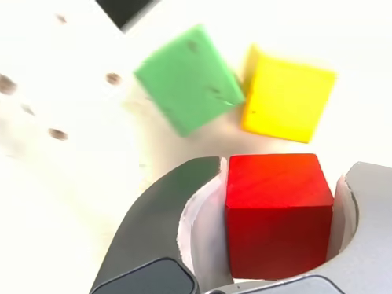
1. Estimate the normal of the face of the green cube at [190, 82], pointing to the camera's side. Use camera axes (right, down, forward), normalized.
(-0.02, 0.45, -0.89)
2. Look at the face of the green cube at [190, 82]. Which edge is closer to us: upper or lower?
upper
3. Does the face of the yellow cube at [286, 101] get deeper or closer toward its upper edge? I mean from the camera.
closer
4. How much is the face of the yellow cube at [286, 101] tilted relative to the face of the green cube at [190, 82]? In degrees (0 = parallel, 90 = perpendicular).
1 deg
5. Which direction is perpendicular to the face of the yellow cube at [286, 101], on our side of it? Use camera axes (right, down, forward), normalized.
(-0.03, 0.46, -0.89)
